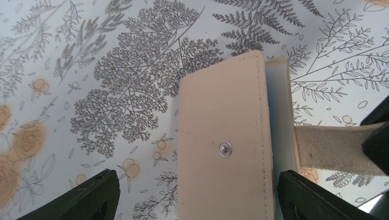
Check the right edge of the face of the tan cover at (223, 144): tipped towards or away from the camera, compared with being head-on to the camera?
Towards.
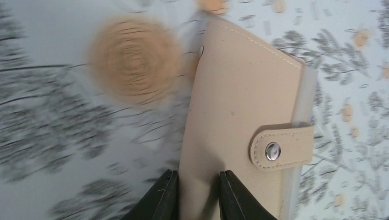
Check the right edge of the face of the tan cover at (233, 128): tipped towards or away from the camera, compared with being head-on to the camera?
Away.
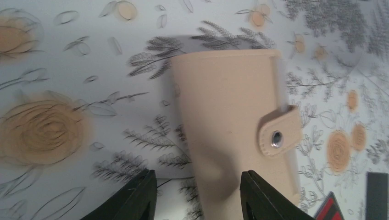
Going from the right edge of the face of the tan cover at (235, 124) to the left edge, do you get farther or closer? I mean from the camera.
Closer.
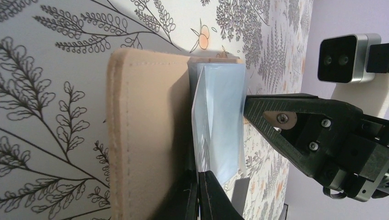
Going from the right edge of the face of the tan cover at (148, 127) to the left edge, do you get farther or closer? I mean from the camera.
Closer.
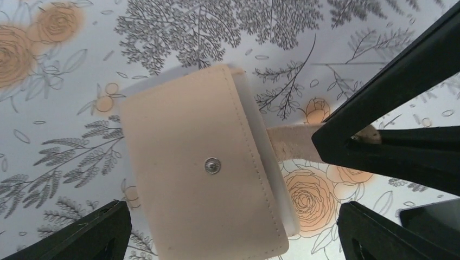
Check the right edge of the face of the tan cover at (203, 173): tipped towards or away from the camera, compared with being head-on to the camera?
Towards.
